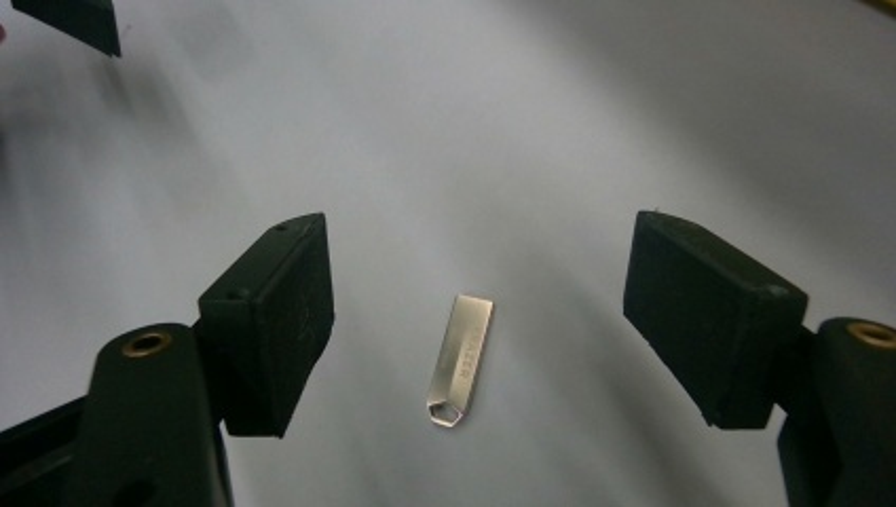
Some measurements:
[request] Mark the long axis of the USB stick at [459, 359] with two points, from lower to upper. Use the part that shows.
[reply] [441, 425] and [475, 296]
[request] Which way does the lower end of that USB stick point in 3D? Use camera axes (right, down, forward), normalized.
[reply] [-0.27, 0.92, -0.28]
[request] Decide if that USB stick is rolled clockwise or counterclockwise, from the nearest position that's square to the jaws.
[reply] clockwise
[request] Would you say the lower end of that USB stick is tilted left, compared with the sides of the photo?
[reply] yep
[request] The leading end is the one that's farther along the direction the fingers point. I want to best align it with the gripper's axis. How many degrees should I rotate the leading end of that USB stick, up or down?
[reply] turn it 55 deg down
